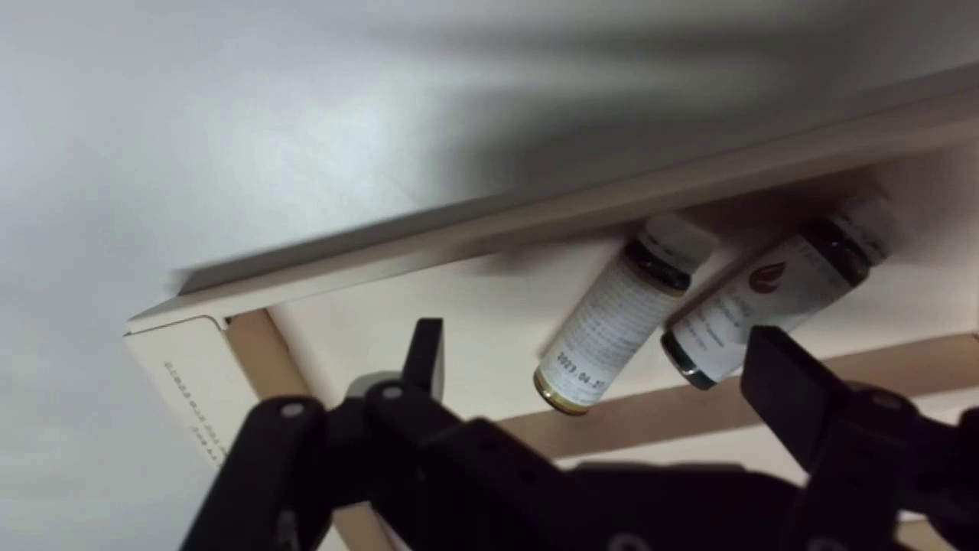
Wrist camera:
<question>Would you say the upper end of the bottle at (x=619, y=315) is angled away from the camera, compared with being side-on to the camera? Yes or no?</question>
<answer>No</answer>
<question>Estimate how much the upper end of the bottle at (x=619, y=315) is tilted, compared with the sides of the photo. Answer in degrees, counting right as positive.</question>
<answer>36</answer>
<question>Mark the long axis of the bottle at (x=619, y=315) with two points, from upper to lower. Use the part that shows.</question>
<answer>(x=687, y=220) and (x=553, y=407)</answer>
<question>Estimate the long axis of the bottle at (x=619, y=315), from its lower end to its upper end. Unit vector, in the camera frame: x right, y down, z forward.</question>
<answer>x=0.48, y=-0.80, z=-0.35</answer>
